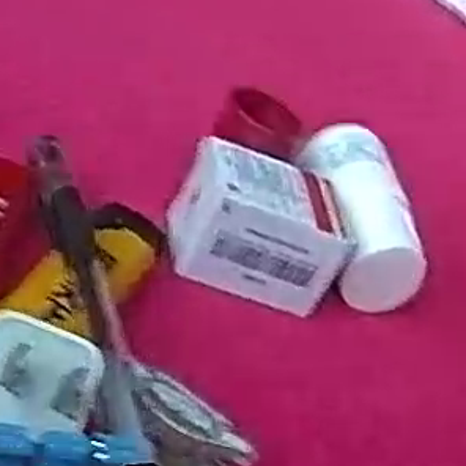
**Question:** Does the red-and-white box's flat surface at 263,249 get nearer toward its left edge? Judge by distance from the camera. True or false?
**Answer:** True.

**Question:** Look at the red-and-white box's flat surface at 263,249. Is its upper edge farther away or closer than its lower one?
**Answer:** Closer.

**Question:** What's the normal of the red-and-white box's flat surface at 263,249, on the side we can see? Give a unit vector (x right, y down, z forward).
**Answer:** x=0.14, y=0.57, z=-0.81

